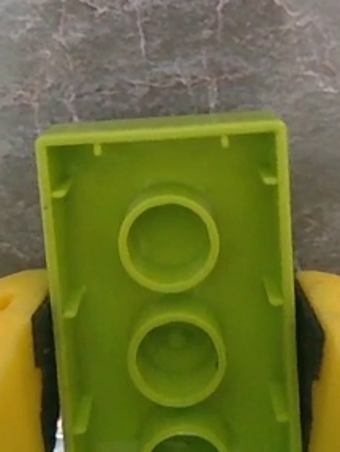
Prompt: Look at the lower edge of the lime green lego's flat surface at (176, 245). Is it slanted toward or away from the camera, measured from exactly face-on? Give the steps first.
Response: Normal (right, down, forward): (-0.01, 0.29, -0.96)
Result: Away from the camera

